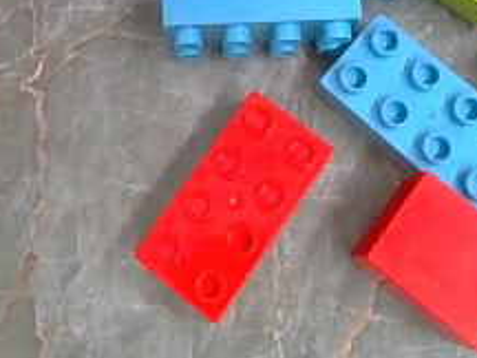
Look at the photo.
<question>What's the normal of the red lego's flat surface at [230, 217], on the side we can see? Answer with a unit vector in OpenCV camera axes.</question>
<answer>x=0.03, y=-0.08, z=-1.00</answer>
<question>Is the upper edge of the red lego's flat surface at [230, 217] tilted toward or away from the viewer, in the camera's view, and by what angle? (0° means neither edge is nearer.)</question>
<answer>2 degrees away</answer>
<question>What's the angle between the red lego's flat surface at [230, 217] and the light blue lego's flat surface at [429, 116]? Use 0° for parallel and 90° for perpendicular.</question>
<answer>0 degrees</answer>
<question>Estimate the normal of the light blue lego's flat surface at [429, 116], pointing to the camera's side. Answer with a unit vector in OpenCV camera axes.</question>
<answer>x=0.02, y=-0.08, z=-1.00</answer>
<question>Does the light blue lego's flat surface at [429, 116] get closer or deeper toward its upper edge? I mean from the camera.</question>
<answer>deeper</answer>
